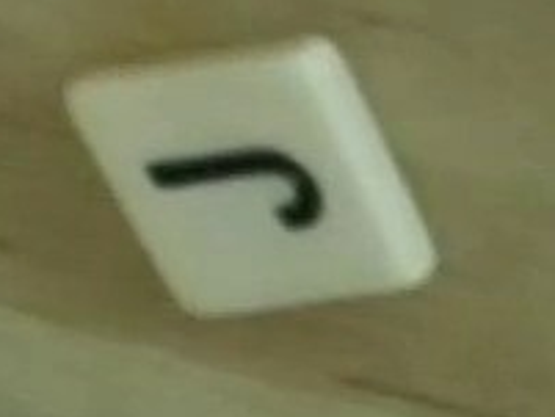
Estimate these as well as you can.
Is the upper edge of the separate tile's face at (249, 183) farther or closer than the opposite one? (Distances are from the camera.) Closer.
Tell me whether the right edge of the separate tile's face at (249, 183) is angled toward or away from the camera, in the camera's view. Toward the camera.
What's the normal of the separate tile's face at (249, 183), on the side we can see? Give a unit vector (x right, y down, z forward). [-0.37, 0.46, -0.81]
